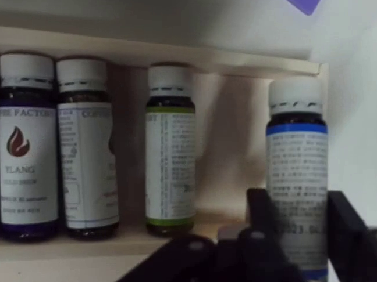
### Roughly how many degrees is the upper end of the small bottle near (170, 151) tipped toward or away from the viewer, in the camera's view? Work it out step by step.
Ends: upper (171, 65); lower (168, 236)
Axis, lower to upper (right, down, forward): (0.02, -1.00, 0.01)
Result: toward by 1°

